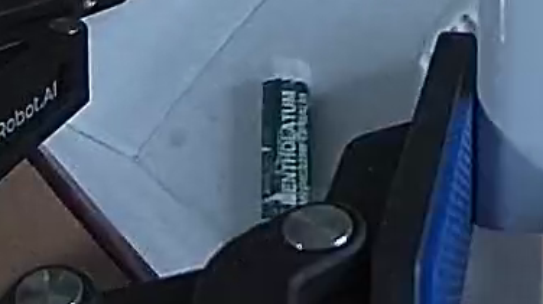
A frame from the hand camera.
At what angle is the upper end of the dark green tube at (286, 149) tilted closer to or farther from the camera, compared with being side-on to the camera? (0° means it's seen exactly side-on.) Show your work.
Ends: upper (287, 75); lower (286, 222)
Axis, lower to upper (right, down, forward): [0.03, -0.97, 0.26]
Result: farther by 15°
